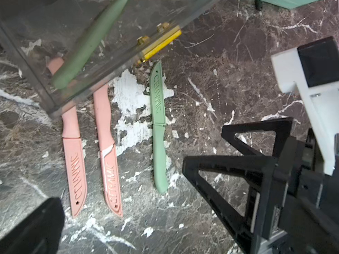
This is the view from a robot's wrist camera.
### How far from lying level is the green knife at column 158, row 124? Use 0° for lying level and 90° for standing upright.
1°

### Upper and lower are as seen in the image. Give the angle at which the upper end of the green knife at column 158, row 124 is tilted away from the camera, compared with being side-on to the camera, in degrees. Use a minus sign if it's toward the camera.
-9

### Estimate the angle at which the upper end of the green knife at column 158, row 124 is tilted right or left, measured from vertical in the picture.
2° left

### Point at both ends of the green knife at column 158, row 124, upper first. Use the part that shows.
column 155, row 61 and column 160, row 193

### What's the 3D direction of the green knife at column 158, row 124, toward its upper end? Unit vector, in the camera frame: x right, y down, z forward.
x=-0.05, y=-0.99, z=-0.16

